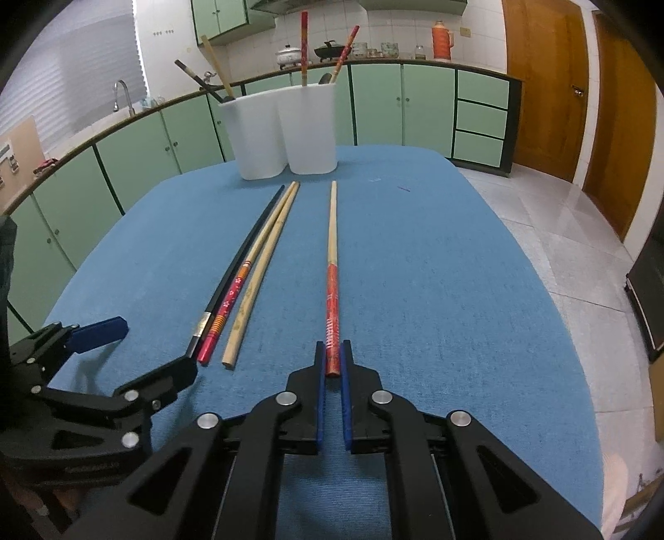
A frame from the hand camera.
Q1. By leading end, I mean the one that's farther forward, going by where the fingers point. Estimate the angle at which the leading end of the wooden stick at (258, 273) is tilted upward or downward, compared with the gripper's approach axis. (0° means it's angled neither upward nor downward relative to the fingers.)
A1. 31° upward

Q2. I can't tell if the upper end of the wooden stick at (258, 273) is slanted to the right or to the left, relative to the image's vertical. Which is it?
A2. to the right

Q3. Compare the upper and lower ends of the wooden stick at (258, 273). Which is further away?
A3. the upper end

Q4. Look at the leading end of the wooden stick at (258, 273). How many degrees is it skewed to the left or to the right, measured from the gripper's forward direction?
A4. 5° to the right

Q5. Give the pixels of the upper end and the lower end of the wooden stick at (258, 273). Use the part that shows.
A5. (299, 182) and (226, 367)

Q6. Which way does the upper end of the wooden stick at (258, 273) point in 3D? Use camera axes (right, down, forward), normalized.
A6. (0.08, -0.68, 0.73)

